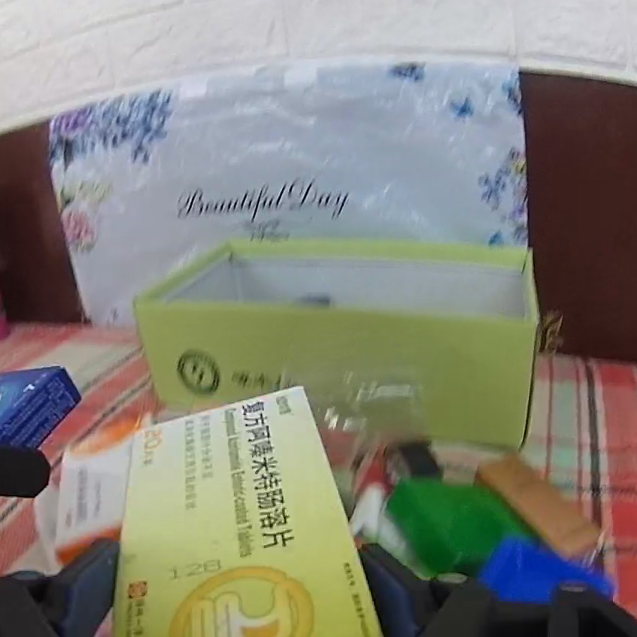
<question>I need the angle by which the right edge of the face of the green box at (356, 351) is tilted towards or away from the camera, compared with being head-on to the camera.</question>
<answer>towards the camera by 17 degrees</answer>
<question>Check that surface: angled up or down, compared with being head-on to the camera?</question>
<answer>down</answer>
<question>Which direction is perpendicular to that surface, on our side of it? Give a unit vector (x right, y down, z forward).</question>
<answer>x=-0.32, y=0.41, z=-0.86</answer>
